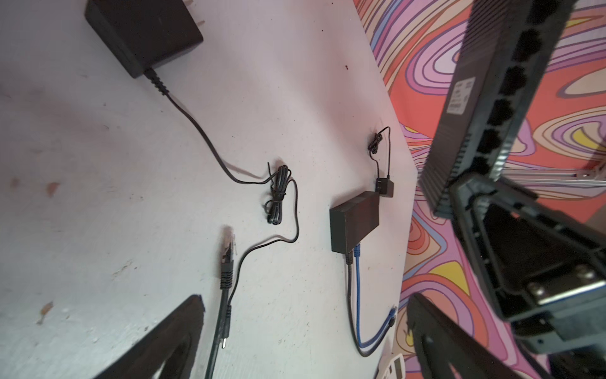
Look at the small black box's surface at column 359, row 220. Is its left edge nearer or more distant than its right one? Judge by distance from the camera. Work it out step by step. Normal (right, down, forward): x=0.77, y=0.04, z=-0.63
Result: Nearer.
